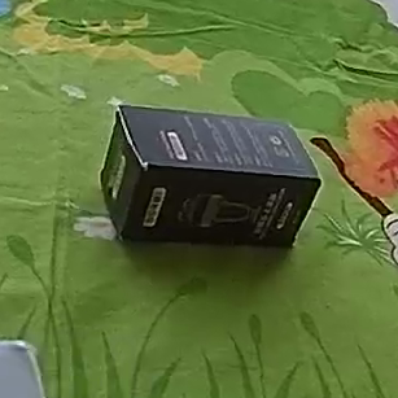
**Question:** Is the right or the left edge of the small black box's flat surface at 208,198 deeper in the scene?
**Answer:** right

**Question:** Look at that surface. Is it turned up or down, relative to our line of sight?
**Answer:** down

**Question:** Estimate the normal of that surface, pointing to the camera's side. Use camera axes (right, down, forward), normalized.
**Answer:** [0.29, 0.65, -0.70]

